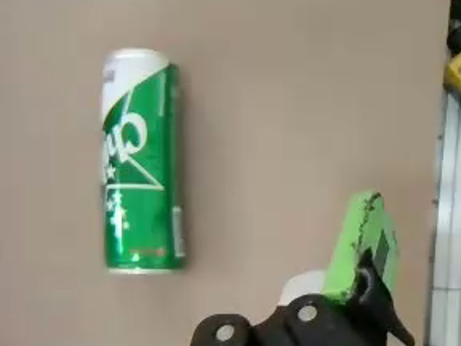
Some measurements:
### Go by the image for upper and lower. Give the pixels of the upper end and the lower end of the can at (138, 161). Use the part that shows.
(142, 49) and (144, 273)

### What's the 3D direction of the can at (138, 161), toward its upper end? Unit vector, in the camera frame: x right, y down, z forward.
[-0.02, -0.99, 0.11]

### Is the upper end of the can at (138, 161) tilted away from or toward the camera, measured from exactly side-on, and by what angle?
8 degrees away from the camera

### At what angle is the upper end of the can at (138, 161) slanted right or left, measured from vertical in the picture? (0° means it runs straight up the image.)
0 degrees

